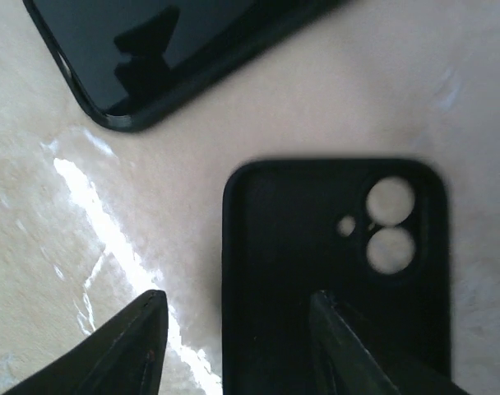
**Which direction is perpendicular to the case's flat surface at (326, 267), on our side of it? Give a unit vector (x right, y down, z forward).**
x=-0.04, y=-0.02, z=-1.00

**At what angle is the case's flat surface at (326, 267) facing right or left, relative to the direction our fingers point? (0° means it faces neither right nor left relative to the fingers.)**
Left by 4°

